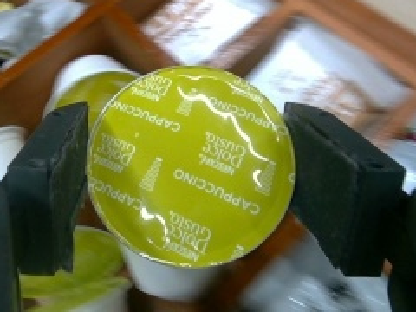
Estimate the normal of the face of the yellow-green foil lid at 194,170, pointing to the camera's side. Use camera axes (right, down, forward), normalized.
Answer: [0.08, -0.02, -1.00]
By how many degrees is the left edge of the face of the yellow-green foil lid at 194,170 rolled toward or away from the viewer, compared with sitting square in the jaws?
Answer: Away by 4 degrees
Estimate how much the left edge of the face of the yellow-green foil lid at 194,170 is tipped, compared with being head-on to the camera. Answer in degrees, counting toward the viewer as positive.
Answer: 3
